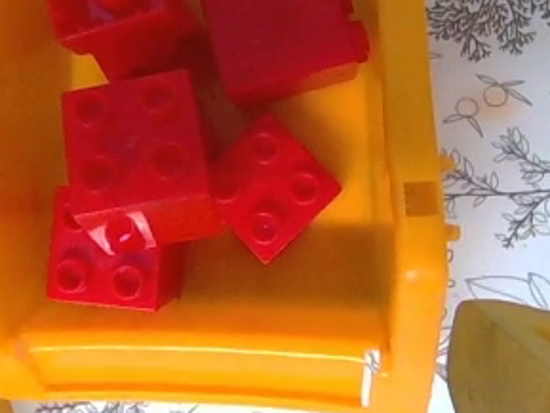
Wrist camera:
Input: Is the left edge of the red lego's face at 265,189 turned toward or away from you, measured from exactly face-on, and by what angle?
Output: 2° away.
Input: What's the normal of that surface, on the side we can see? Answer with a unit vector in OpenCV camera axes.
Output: x=-0.02, y=0.03, z=-1.00
